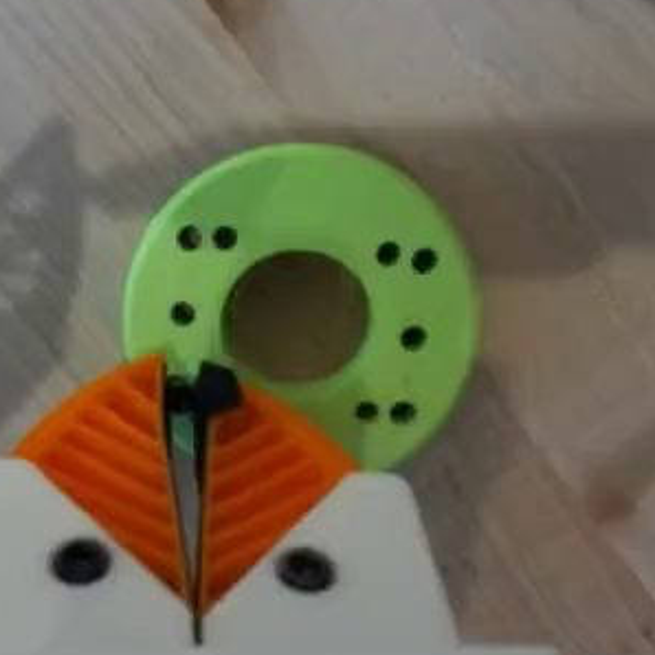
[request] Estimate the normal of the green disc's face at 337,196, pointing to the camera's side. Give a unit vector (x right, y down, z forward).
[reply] (0.12, 0.20, -0.97)
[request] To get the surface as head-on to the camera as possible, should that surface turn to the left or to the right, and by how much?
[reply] Turn it 8° to the left.
